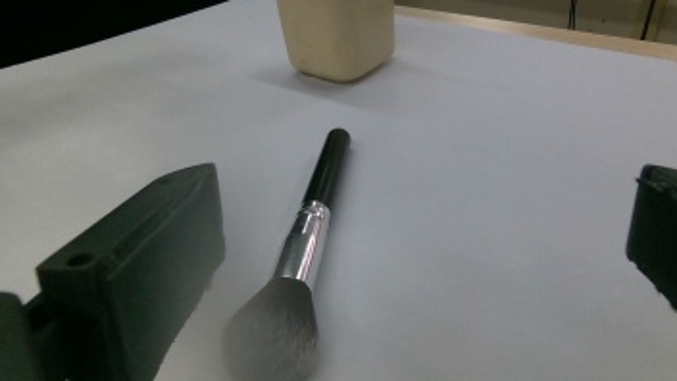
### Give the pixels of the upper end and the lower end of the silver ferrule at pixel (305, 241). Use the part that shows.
(318, 202) and (291, 282)

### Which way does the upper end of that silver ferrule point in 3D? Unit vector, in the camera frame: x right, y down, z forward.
x=0.18, y=-0.65, z=0.74

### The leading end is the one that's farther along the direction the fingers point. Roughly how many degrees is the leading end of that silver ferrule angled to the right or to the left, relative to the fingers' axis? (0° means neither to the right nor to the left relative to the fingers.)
right by 6°

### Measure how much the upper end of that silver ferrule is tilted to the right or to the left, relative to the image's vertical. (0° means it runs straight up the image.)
right by 18°

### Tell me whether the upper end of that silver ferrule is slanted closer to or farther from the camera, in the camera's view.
farther

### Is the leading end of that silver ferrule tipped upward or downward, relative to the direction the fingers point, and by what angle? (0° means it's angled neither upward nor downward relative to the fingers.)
up by 17°

